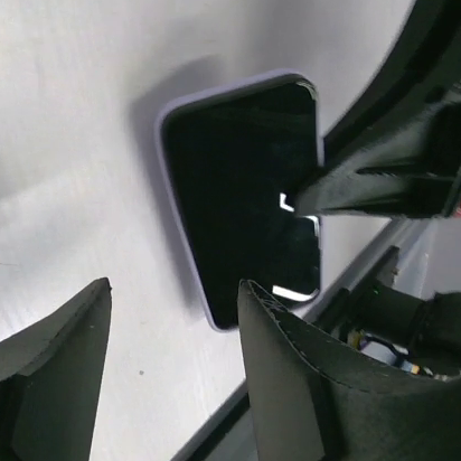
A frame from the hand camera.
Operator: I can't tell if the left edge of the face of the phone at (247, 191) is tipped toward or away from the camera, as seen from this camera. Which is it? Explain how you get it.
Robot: Normal (right, down, forward): [0.31, 0.53, -0.79]
Result: toward
